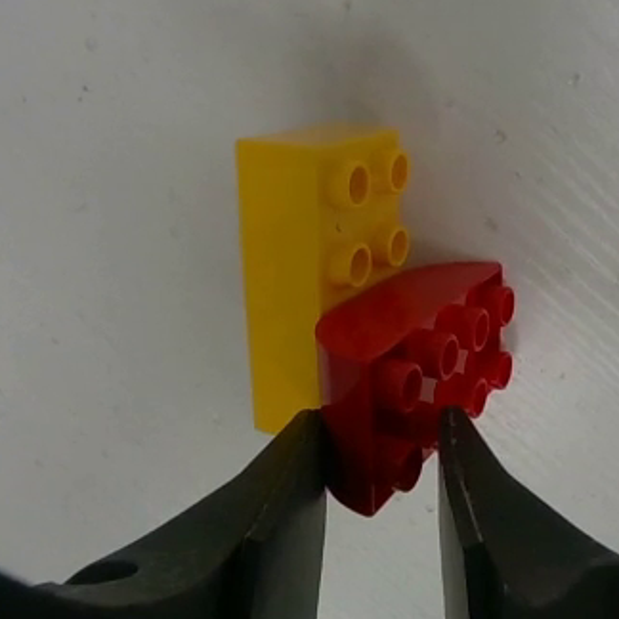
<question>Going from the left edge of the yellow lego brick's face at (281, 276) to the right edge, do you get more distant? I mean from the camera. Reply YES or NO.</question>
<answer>NO</answer>
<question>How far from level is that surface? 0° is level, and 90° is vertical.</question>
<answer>11°</answer>
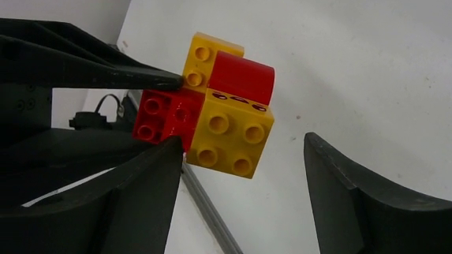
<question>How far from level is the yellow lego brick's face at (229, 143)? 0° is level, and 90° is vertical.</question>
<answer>50°</answer>
